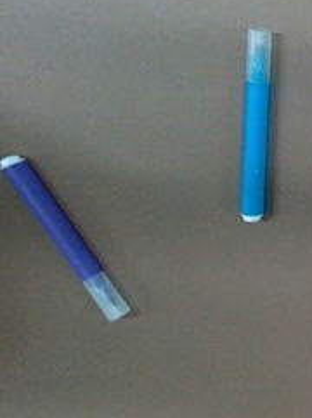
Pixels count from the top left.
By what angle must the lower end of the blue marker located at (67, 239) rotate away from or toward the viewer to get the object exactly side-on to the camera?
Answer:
turn it away from the viewer by 1°
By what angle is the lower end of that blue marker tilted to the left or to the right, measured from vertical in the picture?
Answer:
right by 35°
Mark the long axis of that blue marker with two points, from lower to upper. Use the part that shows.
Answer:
(120, 317) and (9, 156)
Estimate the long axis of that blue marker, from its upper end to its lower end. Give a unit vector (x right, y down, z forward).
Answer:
[0.48, 0.88, 0.00]
